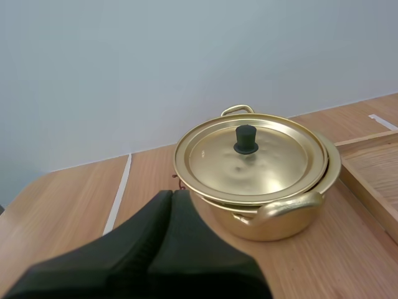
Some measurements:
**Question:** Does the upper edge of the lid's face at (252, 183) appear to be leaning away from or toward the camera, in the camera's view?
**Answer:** Away from the camera.

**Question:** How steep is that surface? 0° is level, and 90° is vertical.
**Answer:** 6°.

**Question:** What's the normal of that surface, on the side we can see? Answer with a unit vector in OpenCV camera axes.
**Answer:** x=-0.14, y=-0.81, z=-0.57

